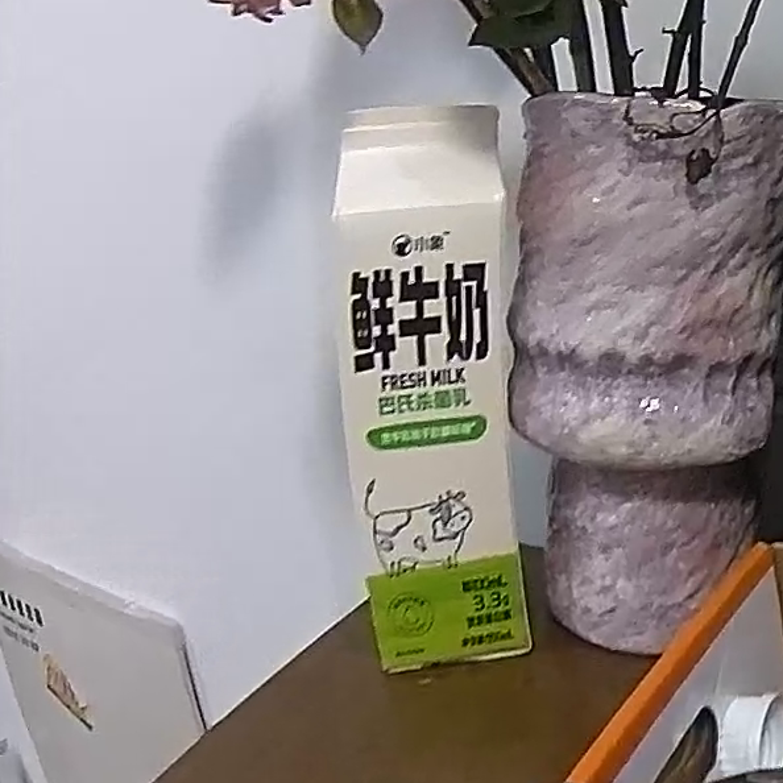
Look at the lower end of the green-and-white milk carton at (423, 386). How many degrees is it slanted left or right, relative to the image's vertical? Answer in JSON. {"direction": "right", "degrees": 4}
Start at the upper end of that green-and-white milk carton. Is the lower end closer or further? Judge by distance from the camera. further
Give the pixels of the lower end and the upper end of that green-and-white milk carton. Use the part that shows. (458, 664) and (420, 106)
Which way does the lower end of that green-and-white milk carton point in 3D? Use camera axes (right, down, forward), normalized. (0.10, 0.97, 0.22)
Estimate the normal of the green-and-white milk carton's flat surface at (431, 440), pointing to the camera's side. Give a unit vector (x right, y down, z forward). (-0.01, 0.25, -0.97)
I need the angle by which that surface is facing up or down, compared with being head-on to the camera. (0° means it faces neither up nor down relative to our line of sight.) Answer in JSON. {"direction": "down", "degrees": 17}
